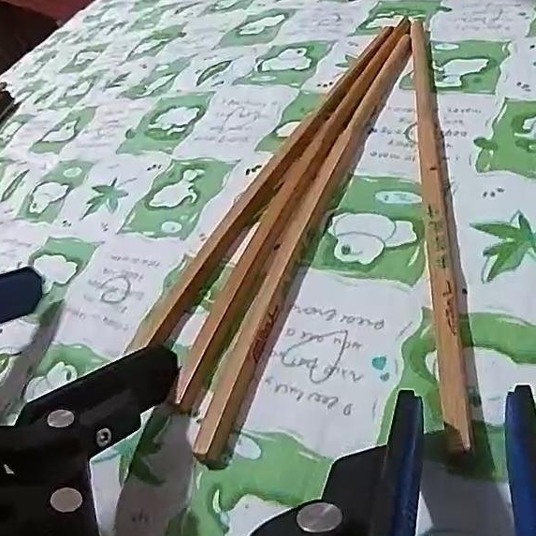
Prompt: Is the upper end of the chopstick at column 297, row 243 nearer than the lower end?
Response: no

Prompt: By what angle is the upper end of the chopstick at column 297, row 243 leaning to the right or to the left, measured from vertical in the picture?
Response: 26° right

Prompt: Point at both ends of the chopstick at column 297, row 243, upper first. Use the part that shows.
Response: column 409, row 33 and column 202, row 460

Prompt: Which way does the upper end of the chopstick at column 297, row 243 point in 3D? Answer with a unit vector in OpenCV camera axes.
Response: (0.39, -0.76, 0.52)

